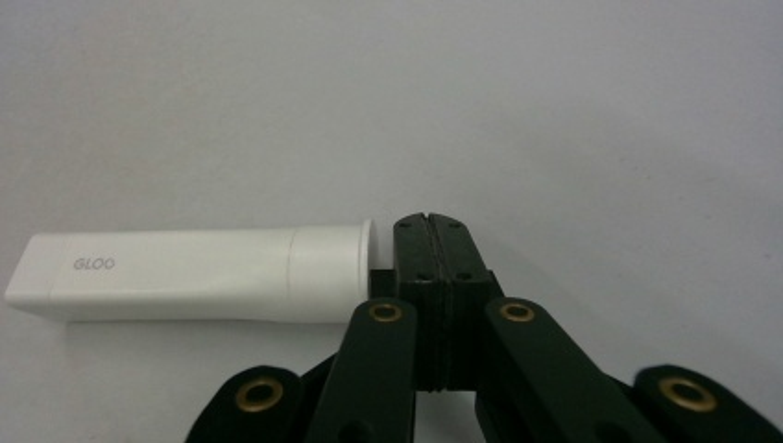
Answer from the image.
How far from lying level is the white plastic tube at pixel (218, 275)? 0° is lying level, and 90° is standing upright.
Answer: 1°
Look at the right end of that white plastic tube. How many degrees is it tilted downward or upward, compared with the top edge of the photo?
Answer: 2° upward
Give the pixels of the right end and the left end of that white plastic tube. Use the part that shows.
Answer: (371, 270) and (7, 283)
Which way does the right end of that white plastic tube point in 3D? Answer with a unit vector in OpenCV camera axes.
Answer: (1.00, -0.04, -0.04)
